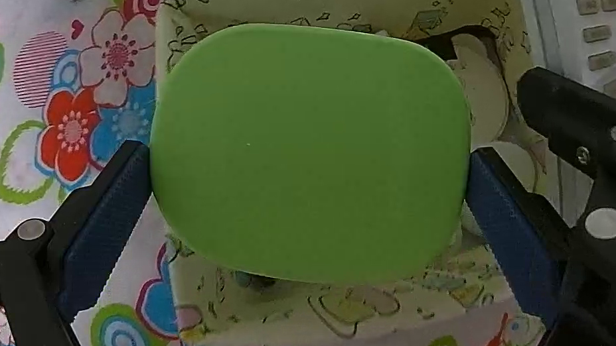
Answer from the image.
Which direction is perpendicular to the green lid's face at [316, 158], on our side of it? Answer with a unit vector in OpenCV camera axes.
x=0.00, y=0.13, z=-0.99
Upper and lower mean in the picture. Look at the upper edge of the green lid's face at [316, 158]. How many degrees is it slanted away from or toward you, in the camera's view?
5 deg toward
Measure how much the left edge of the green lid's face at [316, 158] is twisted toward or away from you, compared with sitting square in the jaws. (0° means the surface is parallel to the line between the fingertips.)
1 deg away
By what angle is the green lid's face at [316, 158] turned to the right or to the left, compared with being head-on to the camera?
1 deg right
